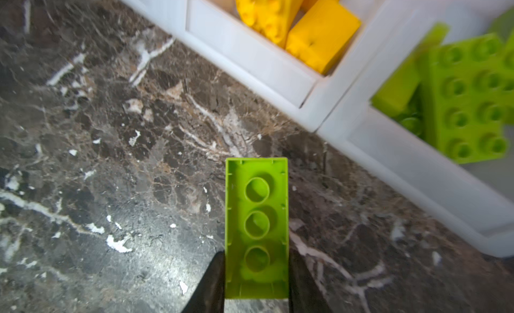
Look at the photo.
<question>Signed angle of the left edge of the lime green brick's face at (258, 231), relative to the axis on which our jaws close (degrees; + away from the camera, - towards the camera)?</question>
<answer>1</answer>
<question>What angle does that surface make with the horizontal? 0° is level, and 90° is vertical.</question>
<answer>1°</answer>
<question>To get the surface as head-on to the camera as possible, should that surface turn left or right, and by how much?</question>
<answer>turn it 1° left</answer>
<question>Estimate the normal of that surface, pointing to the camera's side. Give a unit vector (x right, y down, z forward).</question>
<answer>[0.01, -0.16, -0.99]</answer>
